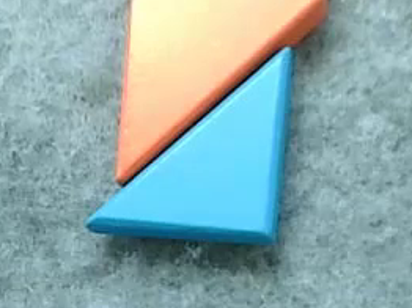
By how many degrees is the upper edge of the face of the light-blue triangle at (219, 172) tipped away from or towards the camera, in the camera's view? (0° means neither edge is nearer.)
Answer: Away by 19 degrees
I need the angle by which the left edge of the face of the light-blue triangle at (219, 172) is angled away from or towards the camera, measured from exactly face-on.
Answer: Away by 7 degrees
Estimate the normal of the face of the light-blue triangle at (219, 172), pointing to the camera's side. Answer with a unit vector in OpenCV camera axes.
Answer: [-0.13, -0.35, -0.93]
